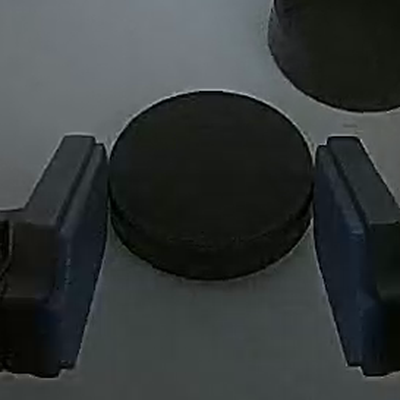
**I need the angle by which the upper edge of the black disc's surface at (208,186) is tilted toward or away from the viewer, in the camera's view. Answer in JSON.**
{"direction": "away", "degrees": 27}

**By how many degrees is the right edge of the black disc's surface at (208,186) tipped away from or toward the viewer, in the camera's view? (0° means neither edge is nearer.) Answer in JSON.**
{"direction": "away", "degrees": 5}

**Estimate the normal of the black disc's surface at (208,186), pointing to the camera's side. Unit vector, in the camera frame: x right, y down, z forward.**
x=0.08, y=-0.44, z=-0.89

